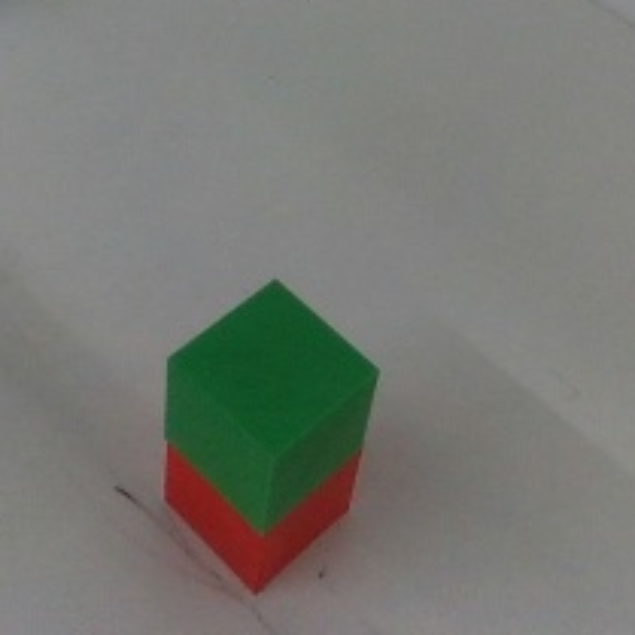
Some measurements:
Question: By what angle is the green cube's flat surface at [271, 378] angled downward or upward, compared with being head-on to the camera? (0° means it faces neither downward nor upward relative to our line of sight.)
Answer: 29 degrees up

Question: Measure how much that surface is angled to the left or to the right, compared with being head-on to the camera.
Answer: 7 degrees right

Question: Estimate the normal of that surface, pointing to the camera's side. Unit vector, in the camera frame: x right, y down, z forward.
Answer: x=0.14, y=-0.51, z=-0.85

